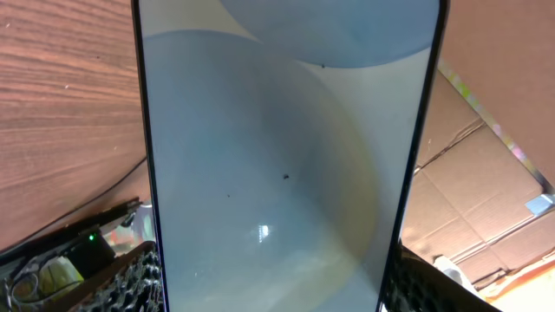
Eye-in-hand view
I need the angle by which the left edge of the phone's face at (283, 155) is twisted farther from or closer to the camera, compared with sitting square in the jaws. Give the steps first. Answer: Normal (right, down, forward): x=-0.04, y=0.29, z=-0.95
Line between the fingertips: x=1.00, y=0.01, z=0.00
Result: Farther from the camera by 2°.
